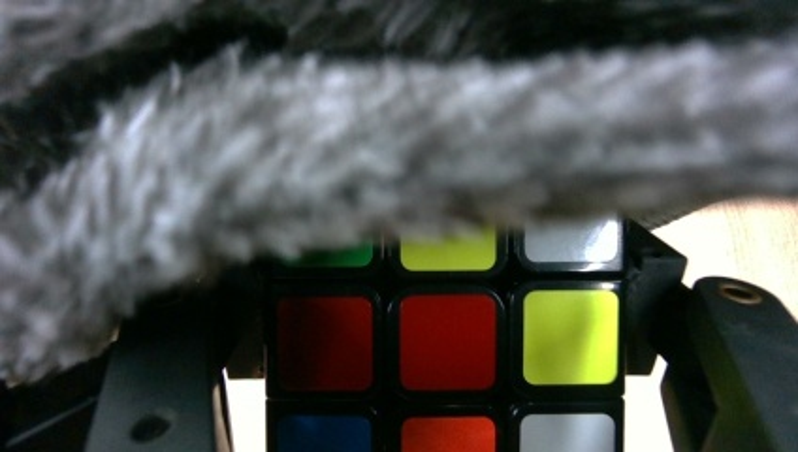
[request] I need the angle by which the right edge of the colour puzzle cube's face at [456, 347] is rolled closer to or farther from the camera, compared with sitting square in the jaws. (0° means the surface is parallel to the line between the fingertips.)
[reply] 1° closer
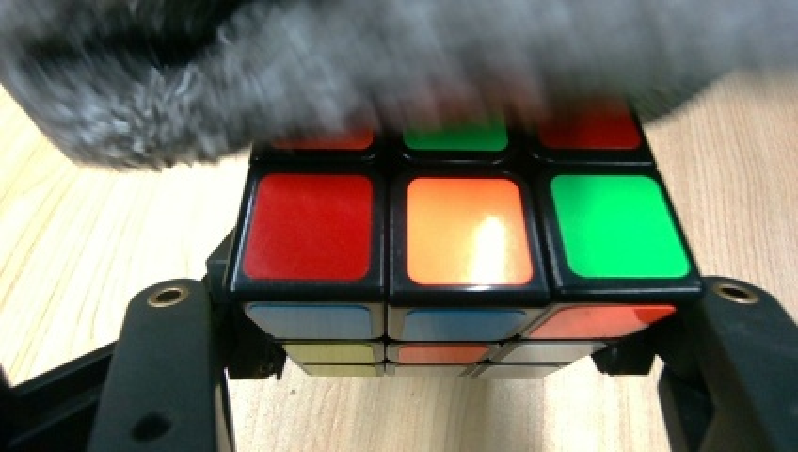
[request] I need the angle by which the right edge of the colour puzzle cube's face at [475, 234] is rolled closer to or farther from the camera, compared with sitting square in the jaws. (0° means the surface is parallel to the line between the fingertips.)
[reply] 1° farther
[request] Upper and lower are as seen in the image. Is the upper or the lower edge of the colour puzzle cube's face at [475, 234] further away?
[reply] upper
